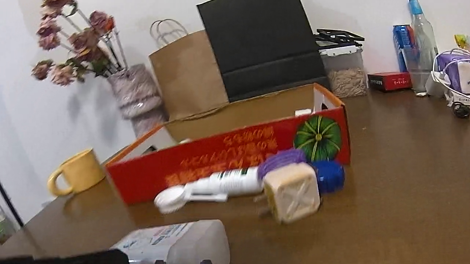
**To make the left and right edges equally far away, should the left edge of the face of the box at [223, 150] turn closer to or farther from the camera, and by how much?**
turn it 9 degrees closer to the camera

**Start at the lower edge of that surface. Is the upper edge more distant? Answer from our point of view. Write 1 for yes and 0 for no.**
0

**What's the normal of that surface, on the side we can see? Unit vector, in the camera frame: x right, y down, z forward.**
[-0.11, 0.33, -0.94]

